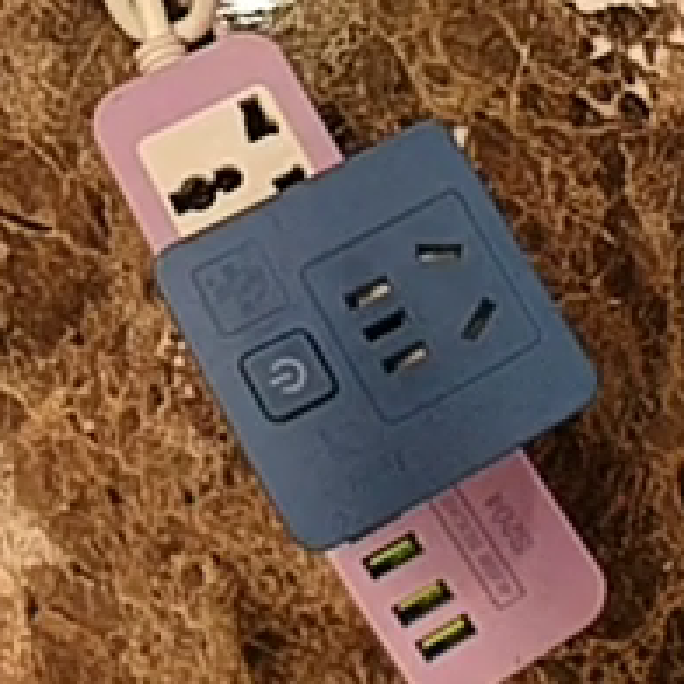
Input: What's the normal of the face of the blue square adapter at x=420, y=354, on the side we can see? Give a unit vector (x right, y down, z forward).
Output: (0.03, -0.09, -0.99)
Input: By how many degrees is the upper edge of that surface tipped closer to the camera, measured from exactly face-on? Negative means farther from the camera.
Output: -5
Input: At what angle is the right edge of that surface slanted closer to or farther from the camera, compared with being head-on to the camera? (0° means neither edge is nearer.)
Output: Farther from the camera by 6 degrees
